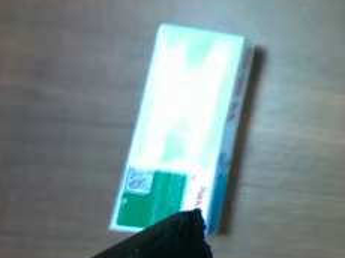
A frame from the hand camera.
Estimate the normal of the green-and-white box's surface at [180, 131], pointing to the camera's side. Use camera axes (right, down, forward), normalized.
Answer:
(-0.38, -0.09, -0.92)
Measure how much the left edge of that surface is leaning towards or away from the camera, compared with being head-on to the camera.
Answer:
Away by 21 degrees.
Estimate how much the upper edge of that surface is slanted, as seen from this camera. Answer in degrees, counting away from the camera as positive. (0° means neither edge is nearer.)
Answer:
5
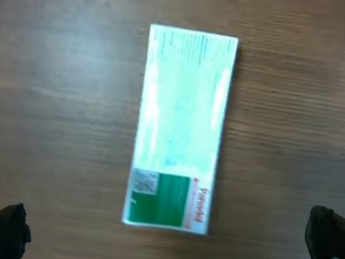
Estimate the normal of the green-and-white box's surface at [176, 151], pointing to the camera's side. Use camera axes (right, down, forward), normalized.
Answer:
(0.02, 0.08, -1.00)
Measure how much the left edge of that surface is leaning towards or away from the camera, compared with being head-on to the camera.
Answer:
Towards by 2 degrees.
